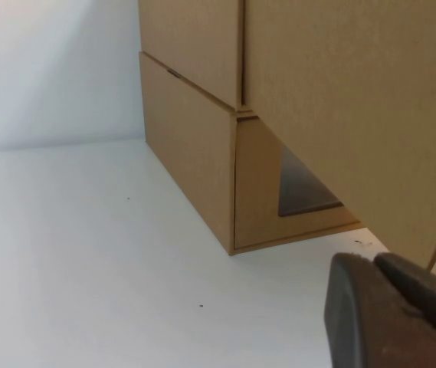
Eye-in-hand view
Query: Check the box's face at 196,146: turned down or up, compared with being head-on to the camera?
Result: Down.
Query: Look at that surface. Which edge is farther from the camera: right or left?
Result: The left edge.
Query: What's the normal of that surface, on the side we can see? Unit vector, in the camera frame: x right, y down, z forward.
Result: x=-0.92, y=0.17, z=-0.35
